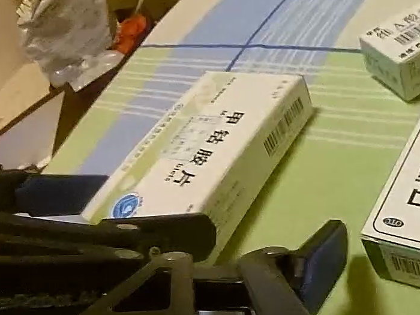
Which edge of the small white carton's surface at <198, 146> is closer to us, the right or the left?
Right
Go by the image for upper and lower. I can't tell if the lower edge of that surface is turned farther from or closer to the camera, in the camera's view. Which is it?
Closer
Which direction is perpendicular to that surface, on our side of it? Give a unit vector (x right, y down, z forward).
x=-0.38, y=-0.70, z=-0.61
